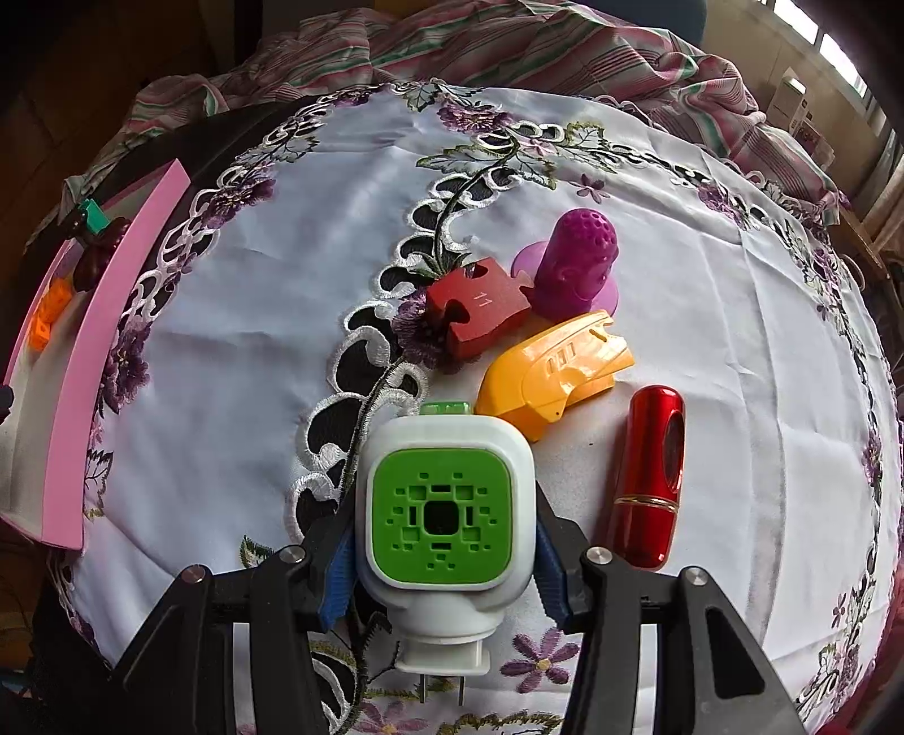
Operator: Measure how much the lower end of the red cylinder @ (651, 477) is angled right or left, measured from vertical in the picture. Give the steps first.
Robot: Ends: lower (635, 568); upper (657, 385)
Result: 7° left
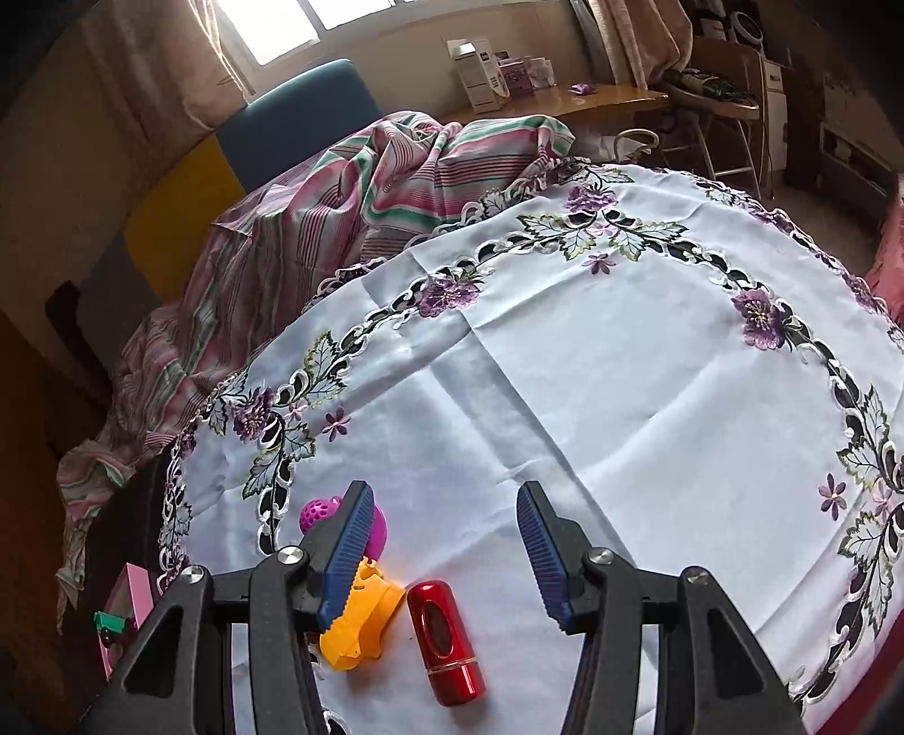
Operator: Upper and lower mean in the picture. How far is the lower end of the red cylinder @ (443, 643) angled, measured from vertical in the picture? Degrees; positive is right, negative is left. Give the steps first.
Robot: Ends: lower (461, 704); upper (427, 581)
Result: 15
